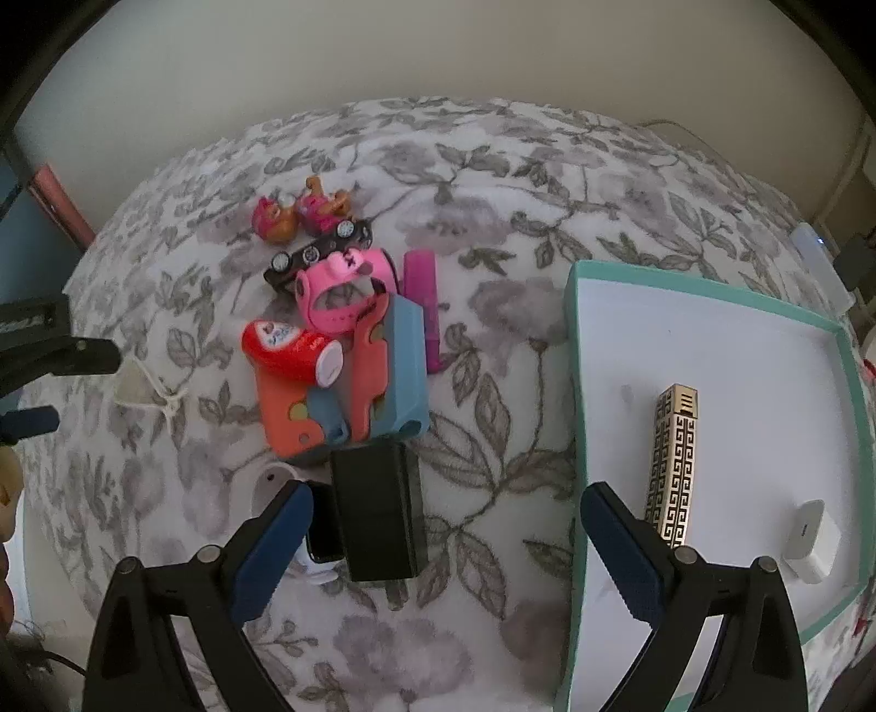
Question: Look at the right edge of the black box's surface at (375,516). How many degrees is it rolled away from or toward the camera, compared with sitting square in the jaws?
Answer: 1 deg toward

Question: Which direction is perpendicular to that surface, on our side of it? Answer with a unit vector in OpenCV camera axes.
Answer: [-0.03, -0.38, -0.92]

